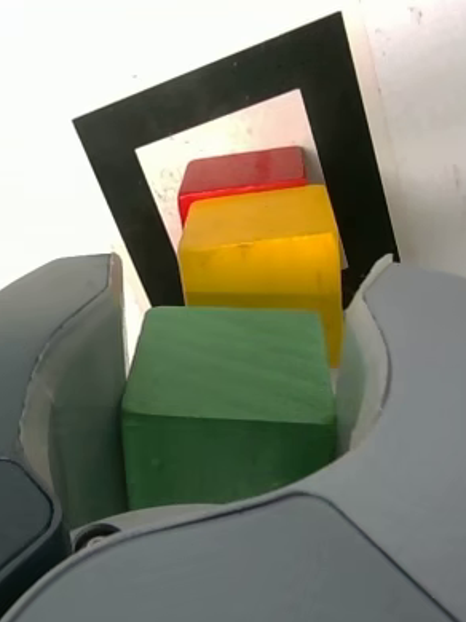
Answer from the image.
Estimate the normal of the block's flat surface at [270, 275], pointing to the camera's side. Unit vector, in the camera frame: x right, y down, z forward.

[-0.07, 0.46, -0.89]

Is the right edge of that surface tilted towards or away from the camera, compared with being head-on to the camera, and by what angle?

1 deg towards the camera

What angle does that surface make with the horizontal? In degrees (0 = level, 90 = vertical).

2 deg

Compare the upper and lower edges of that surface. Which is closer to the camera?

The upper edge

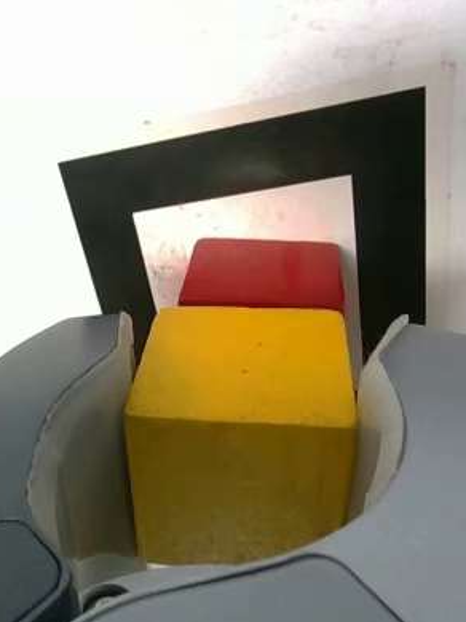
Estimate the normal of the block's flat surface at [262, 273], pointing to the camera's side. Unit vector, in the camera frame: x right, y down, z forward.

[0.03, -0.87, -0.49]

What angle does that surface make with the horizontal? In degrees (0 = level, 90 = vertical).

89 deg

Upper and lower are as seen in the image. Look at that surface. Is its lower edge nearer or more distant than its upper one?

Nearer

